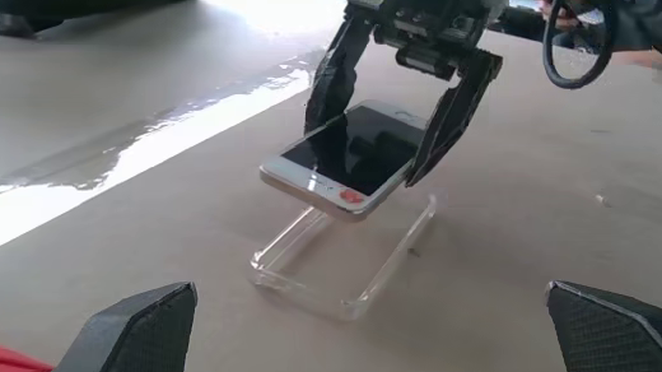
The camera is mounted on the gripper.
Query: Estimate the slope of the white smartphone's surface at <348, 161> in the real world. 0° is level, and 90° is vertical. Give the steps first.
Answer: Normal (right, down, forward): [0.10, -0.83, -0.56]
Up: [0.12, -0.86, -0.50]
Result: 4 degrees
